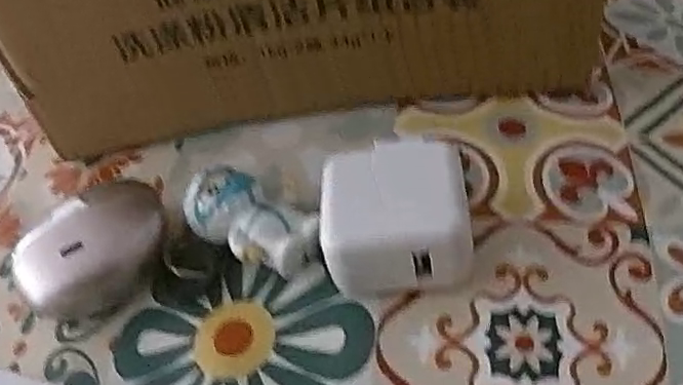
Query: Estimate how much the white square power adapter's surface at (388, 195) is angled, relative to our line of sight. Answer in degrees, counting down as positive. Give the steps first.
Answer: Normal (right, down, forward): x=-0.22, y=-0.66, z=-0.72
Result: -42
